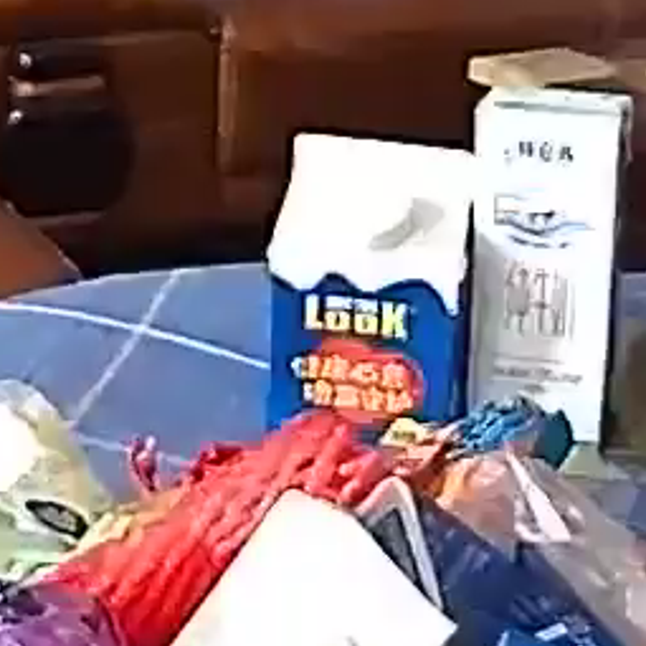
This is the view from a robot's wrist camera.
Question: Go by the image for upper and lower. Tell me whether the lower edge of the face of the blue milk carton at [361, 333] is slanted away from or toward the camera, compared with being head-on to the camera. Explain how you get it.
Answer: Normal (right, down, forward): x=-0.19, y=0.37, z=-0.91
Result: Away from the camera.

